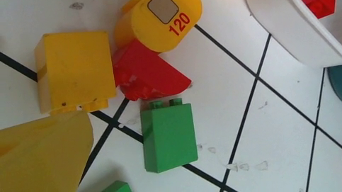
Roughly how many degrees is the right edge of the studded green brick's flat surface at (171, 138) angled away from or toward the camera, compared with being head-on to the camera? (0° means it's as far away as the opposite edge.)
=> 31° away
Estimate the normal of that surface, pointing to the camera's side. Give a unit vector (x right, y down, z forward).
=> (0.51, -0.13, -0.85)
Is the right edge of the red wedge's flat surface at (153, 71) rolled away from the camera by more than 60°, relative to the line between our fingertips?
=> No
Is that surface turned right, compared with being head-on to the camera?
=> Yes
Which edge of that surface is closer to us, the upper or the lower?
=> Lower
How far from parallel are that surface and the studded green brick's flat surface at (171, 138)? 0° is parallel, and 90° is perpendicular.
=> 4°
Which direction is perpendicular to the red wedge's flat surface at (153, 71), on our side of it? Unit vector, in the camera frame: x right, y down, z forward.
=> (0.48, -0.08, -0.87)
